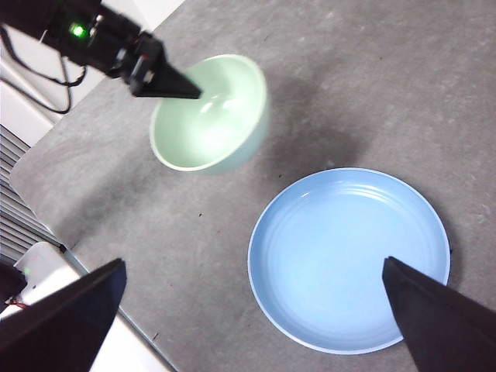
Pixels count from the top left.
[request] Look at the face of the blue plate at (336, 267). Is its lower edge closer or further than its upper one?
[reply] closer
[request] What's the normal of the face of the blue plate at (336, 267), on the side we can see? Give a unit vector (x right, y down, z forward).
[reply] [-0.33, -0.53, -0.78]
